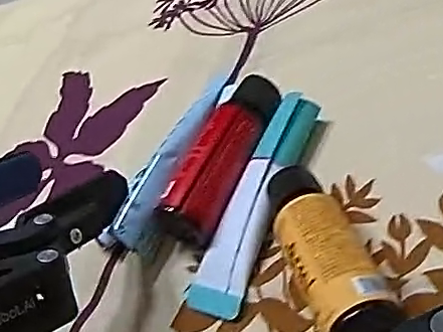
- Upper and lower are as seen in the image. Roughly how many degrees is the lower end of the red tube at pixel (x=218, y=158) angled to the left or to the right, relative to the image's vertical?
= Left by 29°.
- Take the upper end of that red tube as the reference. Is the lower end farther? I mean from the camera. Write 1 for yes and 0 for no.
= 0
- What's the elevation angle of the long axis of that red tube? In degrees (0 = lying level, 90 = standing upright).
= 3°.
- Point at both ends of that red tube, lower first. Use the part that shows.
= (x=176, y=240) and (x=265, y=79)
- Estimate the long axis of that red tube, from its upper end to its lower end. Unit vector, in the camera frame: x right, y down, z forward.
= x=-0.48, y=0.80, z=-0.37
